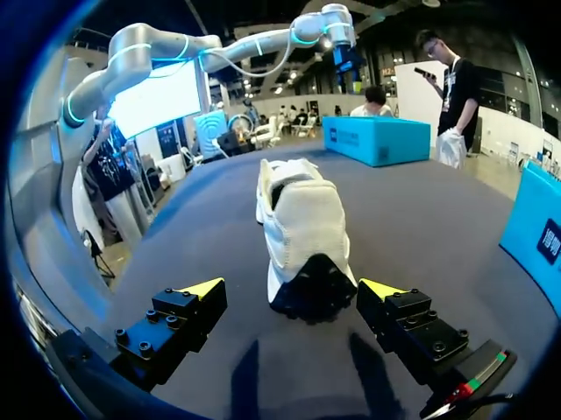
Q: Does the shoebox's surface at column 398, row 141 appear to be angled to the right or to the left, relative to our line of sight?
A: Right
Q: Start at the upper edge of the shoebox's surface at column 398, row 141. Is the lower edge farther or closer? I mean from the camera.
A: Farther
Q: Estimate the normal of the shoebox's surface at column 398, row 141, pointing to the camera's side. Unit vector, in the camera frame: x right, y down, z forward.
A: (0.20, 0.46, -0.86)
